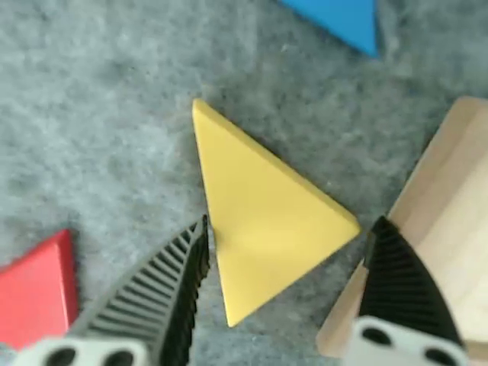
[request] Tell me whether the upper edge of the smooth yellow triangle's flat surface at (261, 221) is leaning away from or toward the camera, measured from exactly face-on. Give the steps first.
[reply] Normal (right, down, forward): (0.00, 0.54, -0.84)
Result: Toward.
